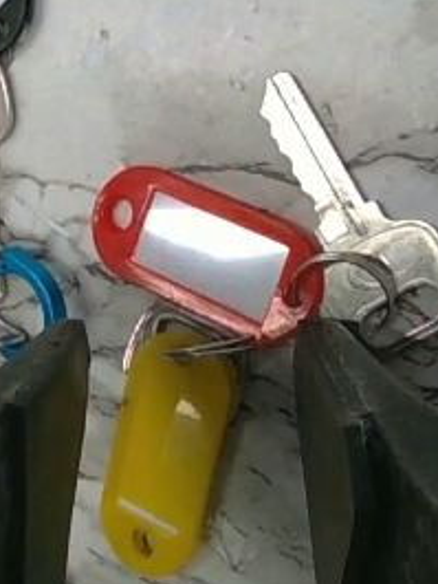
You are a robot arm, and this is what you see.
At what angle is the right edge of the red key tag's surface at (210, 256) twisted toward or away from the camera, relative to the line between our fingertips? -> toward the camera by 26 deg
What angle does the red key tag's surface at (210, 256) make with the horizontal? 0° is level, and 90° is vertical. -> 2 deg
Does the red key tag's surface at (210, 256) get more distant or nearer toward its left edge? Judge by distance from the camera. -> more distant
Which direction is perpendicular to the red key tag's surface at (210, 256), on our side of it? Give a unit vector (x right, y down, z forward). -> (-0.43, 0.11, -0.90)
